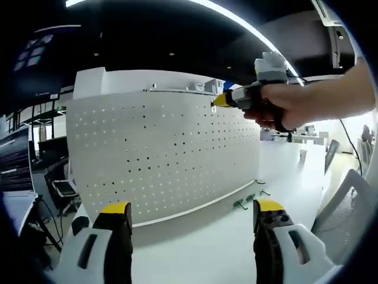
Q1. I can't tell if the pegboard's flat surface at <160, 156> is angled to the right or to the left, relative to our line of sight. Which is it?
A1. To the right.

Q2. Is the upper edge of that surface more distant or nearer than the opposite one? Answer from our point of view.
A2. Nearer.

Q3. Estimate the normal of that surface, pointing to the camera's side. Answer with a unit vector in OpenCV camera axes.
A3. x=0.46, y=0.07, z=-0.88

